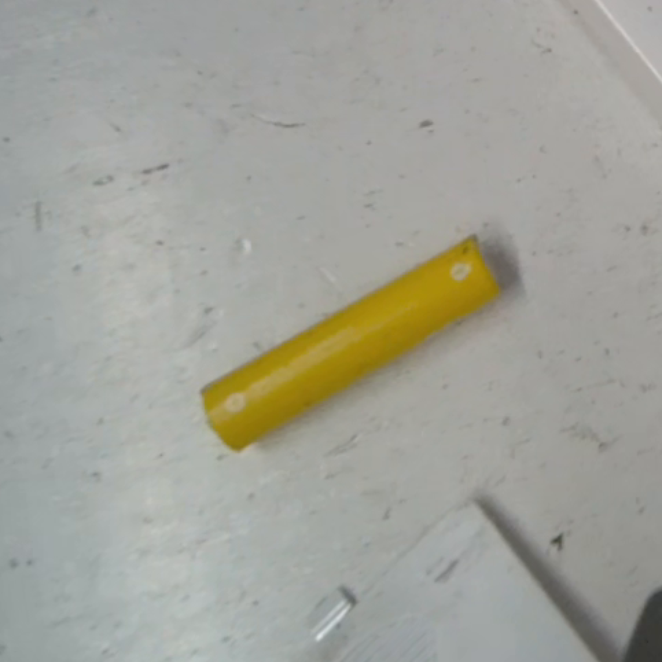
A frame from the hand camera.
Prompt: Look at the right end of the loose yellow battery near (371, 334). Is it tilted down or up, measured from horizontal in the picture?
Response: Up

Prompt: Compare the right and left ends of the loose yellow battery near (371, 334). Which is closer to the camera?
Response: Right

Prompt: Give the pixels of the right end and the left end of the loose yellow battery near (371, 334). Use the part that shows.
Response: (510, 251) and (212, 429)

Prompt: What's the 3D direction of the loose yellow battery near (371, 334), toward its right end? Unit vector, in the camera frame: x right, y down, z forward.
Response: [0.86, -0.48, -0.17]

